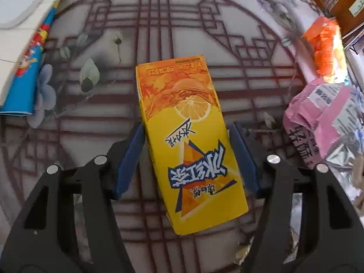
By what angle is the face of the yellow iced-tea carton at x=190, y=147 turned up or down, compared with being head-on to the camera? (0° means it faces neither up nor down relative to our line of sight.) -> up by 2 deg
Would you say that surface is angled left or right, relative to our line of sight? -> right
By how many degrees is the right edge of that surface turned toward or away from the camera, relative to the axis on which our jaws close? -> away by 6 deg
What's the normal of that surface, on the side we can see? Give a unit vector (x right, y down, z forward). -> x=0.09, y=-0.09, z=-0.99
